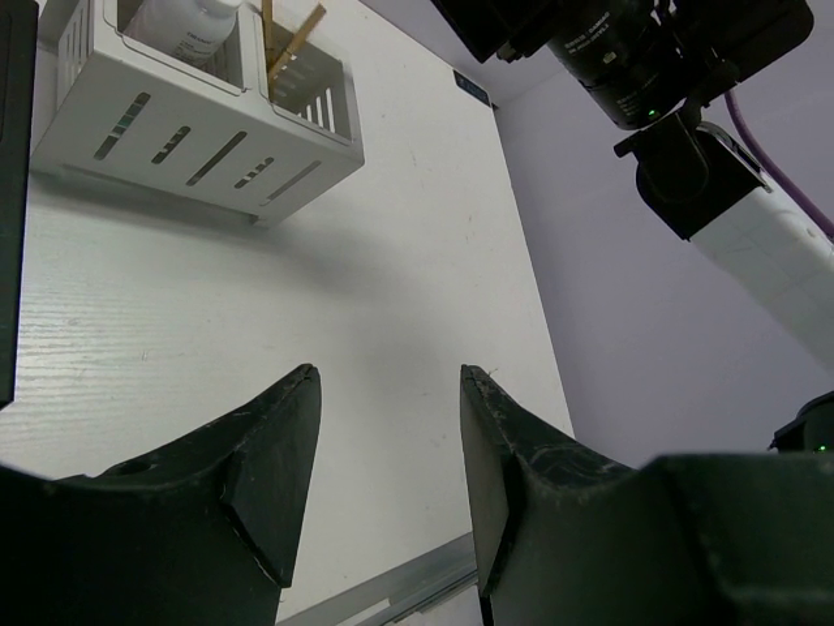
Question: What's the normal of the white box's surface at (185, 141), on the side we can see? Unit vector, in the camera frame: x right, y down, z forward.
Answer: (0.15, 0.95, -0.26)

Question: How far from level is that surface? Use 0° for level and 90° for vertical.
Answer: 89 degrees

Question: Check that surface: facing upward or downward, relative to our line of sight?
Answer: down

